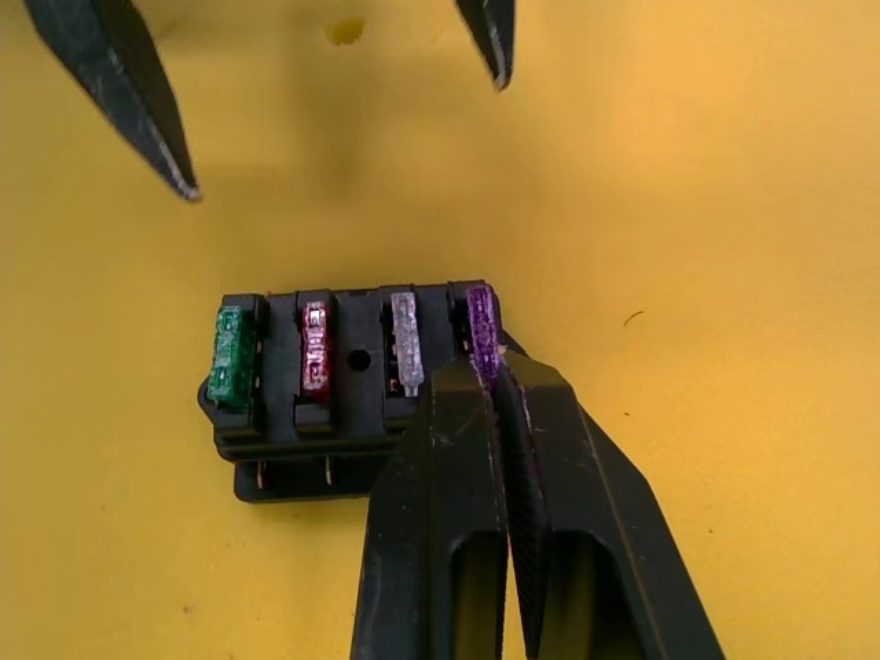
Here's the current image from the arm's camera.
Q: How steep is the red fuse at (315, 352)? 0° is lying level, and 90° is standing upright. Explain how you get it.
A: Ends: upper (314, 301); lower (316, 402)
Axis, lower to upper (right, down, forward): [-0.11, -0.90, 0.41]
Up: [0.01, -0.35, -0.94]
Result: 4 degrees
